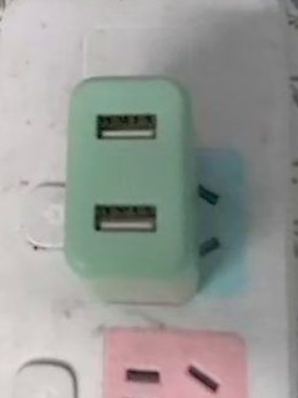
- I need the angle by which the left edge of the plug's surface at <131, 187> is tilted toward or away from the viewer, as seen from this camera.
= 3° away from the viewer
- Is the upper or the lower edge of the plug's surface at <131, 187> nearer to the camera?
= The lower edge
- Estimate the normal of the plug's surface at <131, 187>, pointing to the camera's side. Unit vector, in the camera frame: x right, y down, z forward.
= x=-0.04, y=-0.20, z=-0.98
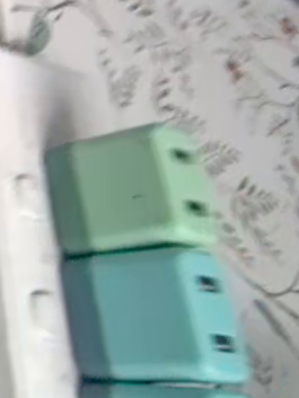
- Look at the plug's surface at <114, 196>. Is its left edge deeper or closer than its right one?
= Deeper
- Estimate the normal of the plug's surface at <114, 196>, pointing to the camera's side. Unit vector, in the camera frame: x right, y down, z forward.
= x=-0.53, y=-0.11, z=-0.84
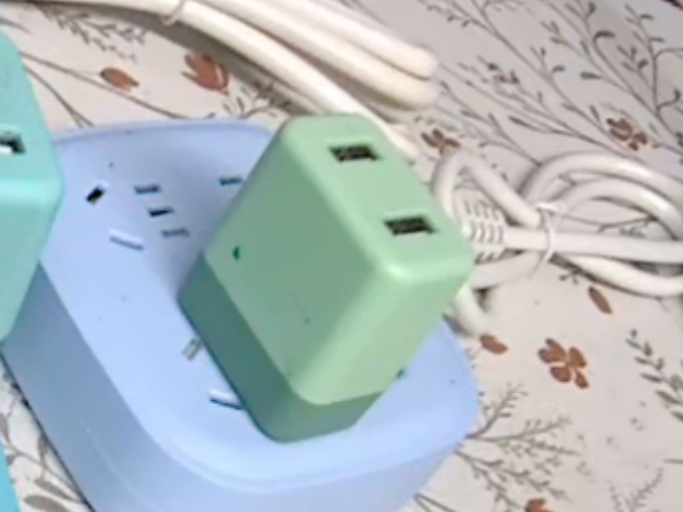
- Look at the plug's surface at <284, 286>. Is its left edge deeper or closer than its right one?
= Deeper
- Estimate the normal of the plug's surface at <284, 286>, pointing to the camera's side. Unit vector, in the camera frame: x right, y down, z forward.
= x=-0.68, y=0.07, z=-0.73
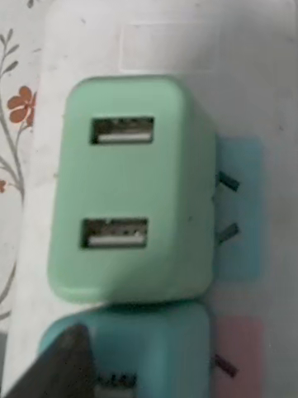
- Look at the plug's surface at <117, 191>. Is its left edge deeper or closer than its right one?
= Deeper
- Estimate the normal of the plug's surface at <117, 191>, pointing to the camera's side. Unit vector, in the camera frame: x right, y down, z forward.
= x=-0.23, y=-0.07, z=-0.97
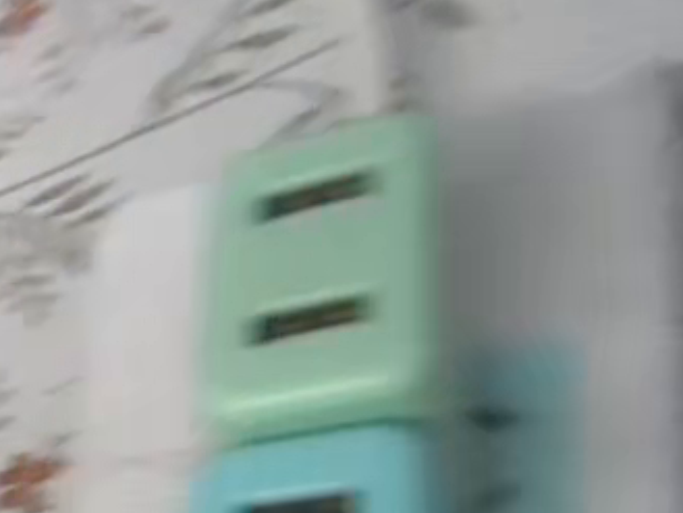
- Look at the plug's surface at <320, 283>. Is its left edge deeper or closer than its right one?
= Deeper
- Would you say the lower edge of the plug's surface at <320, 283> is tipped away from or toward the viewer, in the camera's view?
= Toward the viewer
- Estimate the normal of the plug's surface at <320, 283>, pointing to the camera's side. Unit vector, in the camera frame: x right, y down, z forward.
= x=-0.16, y=-0.62, z=-0.77
